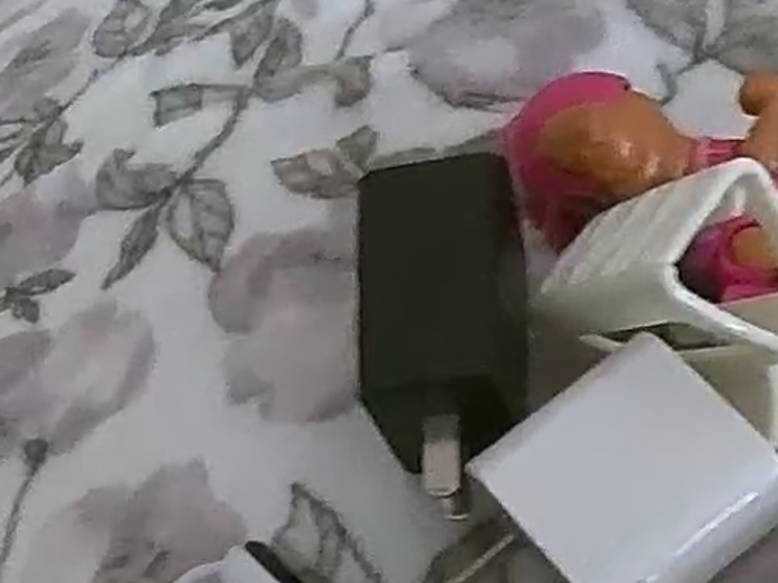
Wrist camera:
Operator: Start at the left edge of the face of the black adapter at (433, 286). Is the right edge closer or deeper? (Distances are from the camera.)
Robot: closer
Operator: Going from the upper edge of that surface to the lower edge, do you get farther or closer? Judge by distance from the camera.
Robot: closer
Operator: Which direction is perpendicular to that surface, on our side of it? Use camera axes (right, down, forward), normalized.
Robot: (-0.27, -0.52, -0.81)
